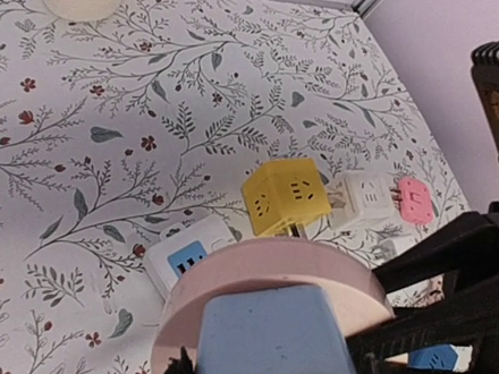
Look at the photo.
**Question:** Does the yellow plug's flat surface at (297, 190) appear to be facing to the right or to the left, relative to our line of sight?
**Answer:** to the right

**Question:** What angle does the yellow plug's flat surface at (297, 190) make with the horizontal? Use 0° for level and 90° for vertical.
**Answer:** 2°

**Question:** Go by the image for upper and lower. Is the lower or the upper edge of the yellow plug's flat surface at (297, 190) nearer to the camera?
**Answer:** the lower edge

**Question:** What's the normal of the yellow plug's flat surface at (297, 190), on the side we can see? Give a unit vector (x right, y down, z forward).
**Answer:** x=0.41, y=-0.39, z=-0.82

